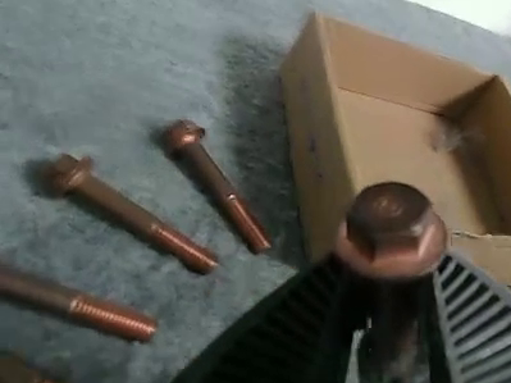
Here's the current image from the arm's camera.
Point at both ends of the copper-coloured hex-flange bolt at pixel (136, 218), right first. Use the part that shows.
(214, 268) and (52, 163)
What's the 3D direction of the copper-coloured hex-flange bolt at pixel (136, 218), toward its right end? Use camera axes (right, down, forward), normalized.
[0.82, 0.57, -0.07]
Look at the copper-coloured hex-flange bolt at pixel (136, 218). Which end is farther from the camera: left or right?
The left end
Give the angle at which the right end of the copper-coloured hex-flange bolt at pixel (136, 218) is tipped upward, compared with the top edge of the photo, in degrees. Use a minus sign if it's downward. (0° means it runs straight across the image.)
-33
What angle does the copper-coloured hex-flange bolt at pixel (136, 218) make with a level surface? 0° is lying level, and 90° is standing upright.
2°
